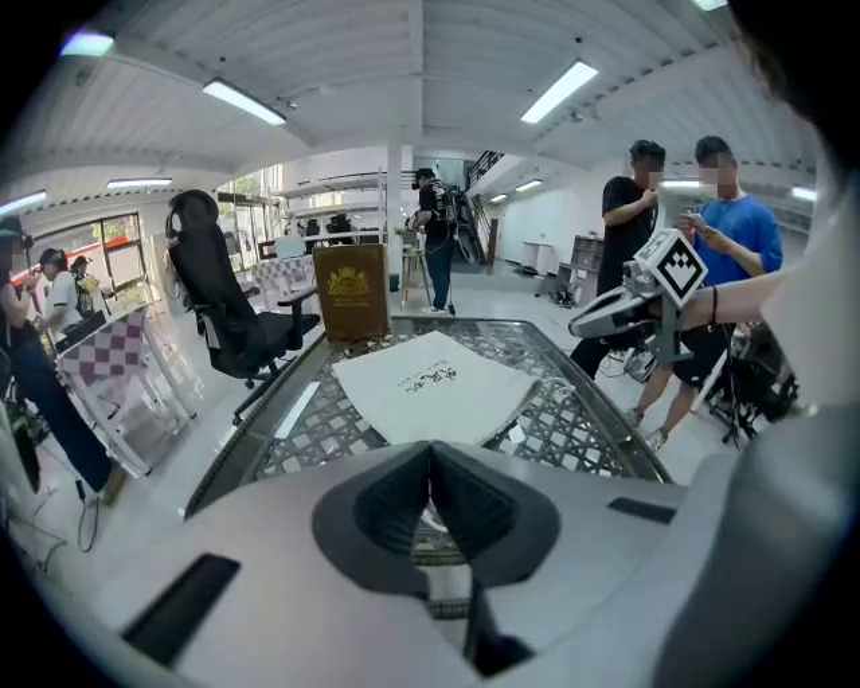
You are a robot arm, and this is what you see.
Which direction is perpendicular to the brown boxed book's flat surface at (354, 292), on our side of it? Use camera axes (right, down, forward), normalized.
[0.12, 0.48, -0.87]

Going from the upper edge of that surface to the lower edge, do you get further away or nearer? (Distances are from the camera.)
Further away

